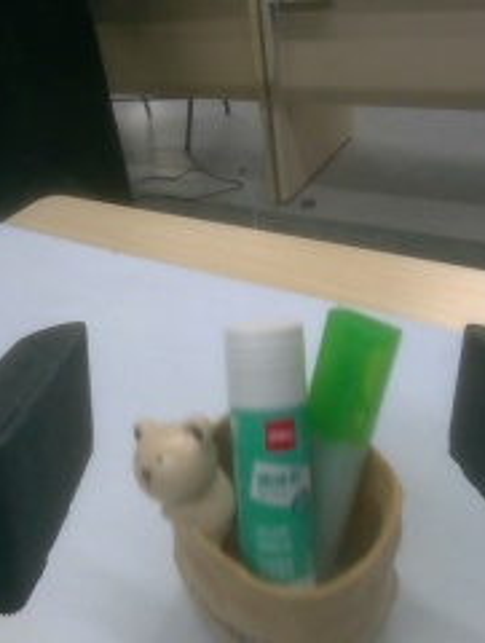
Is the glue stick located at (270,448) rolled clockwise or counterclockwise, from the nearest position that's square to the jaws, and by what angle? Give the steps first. Ends: upper (264,324); lower (277,583)
Axis, lower to upper (right, down, forward): x=-0.05, y=-1.00, z=-0.08
Fingers: x=-0.04, y=-0.31, z=0.95
Result: CCW by 4°
